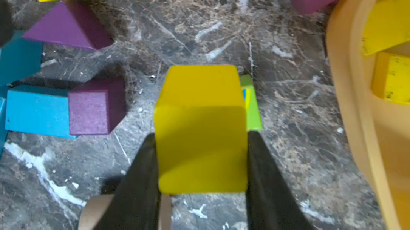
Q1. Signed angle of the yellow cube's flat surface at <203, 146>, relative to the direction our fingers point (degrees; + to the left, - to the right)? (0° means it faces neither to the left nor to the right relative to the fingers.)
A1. 1

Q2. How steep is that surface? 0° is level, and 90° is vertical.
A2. 10°

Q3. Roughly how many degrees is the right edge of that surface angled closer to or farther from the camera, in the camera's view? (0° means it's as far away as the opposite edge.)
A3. Closer by 2°

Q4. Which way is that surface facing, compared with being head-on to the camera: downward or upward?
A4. Down

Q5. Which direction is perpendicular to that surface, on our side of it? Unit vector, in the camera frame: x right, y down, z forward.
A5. x=-0.02, y=0.53, z=-0.85

